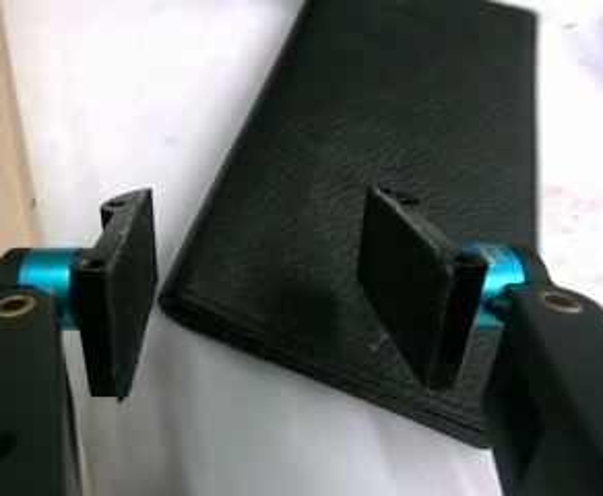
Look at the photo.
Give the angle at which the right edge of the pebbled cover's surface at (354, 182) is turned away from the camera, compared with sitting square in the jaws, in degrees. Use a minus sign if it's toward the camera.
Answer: 8
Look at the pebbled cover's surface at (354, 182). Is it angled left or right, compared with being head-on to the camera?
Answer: right
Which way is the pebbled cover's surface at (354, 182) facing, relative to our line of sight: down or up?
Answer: up
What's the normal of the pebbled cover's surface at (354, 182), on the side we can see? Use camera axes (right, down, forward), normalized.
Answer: x=0.29, y=-0.47, z=-0.83
